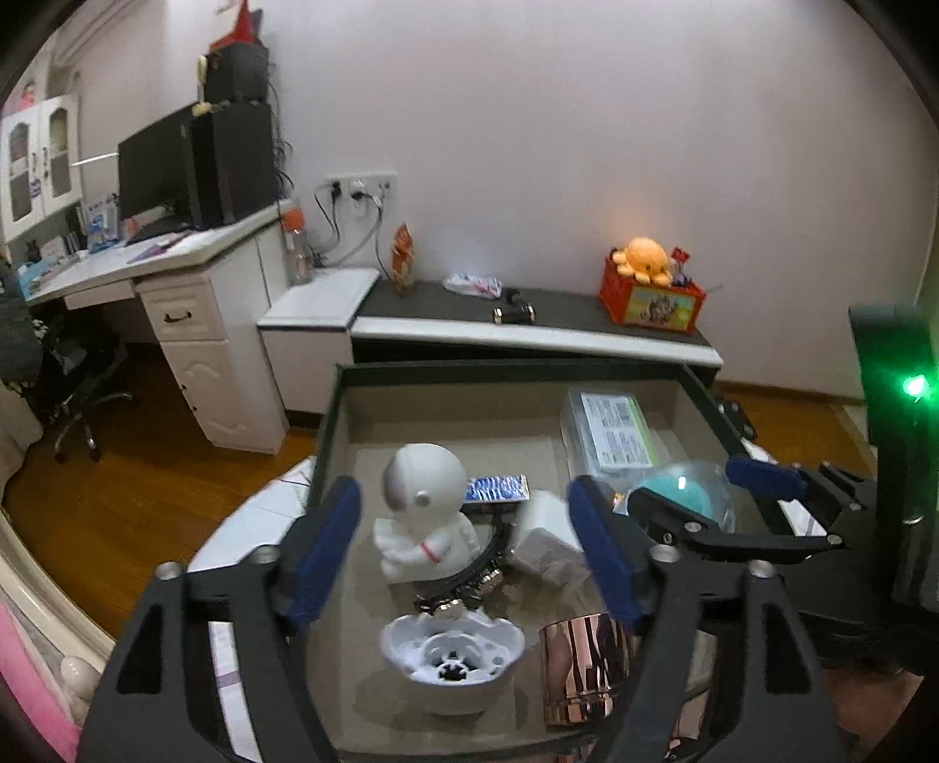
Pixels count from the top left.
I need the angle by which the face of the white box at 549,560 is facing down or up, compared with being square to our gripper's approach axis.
Down by 4 degrees
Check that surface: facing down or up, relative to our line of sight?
Down
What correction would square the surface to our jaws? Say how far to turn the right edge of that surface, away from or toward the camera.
Turn it away from the camera by 4 degrees
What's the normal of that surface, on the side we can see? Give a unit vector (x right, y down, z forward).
(-0.04, 0.32, -0.95)
